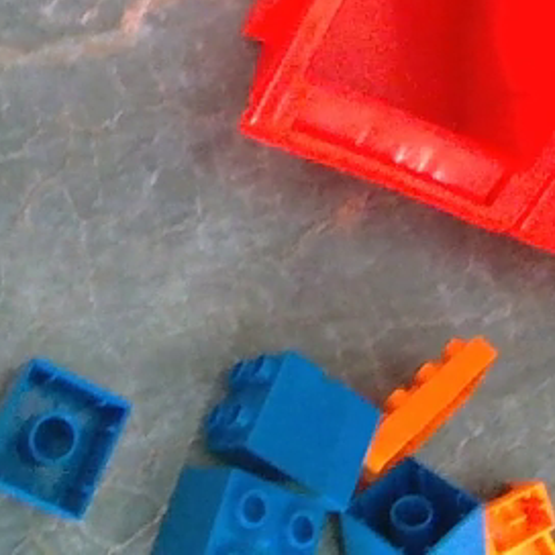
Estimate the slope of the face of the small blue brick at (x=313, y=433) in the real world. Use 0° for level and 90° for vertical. 1°
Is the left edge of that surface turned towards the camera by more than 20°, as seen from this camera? Yes
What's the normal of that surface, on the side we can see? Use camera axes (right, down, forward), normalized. x=0.47, y=-0.18, z=-0.86
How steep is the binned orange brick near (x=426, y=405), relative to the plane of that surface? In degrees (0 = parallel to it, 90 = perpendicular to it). 0°
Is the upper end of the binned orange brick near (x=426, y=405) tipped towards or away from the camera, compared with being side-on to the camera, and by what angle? 32° away
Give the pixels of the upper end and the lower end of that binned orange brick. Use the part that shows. (x=488, y=341) and (x=361, y=471)
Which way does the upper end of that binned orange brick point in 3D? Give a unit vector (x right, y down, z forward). x=0.71, y=-0.50, z=0.49
